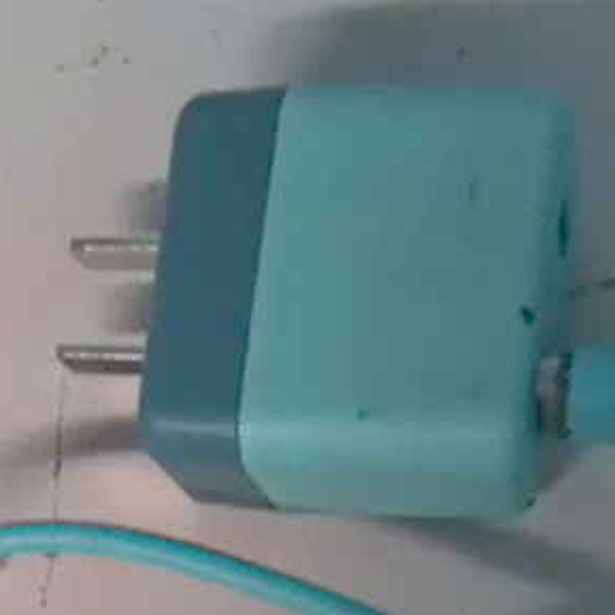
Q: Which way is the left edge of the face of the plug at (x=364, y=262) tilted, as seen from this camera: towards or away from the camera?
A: Away
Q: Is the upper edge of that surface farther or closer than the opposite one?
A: Farther
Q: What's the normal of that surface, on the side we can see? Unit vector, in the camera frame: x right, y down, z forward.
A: [-0.21, -0.37, -0.91]
